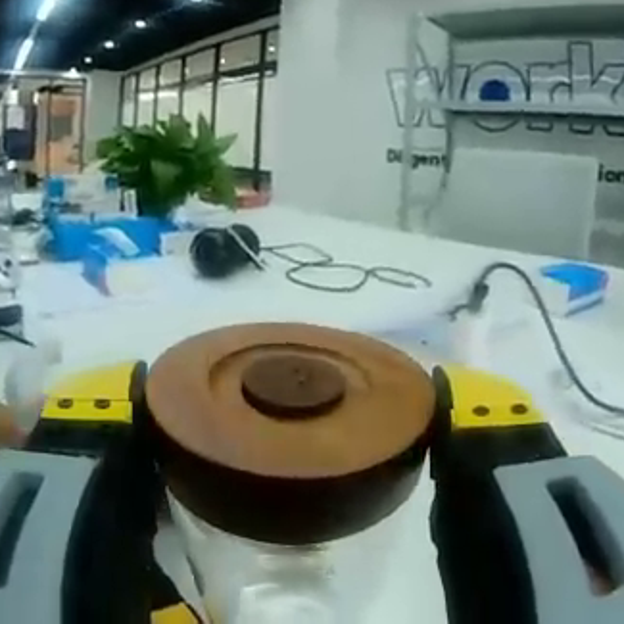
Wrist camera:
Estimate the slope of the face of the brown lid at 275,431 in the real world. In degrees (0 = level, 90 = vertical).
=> 6 deg.
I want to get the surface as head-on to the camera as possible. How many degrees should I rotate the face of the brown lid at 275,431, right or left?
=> 0 deg.
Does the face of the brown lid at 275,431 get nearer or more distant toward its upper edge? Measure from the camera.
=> More distant.
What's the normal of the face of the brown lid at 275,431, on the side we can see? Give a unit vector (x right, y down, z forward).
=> x=0.05, y=-0.86, z=-0.50
